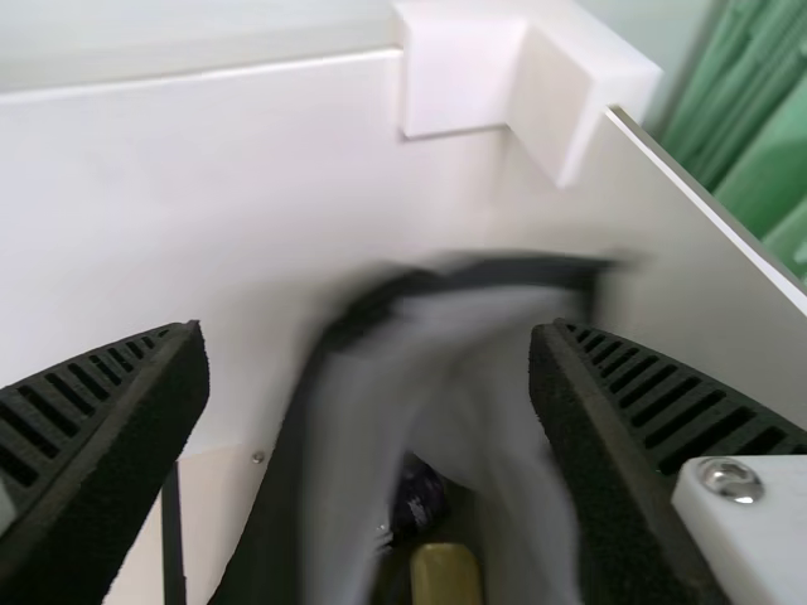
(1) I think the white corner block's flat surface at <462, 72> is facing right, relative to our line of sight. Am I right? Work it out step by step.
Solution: Normal (right, down, forward): [0.08, 0.88, -0.47]
Result: yep
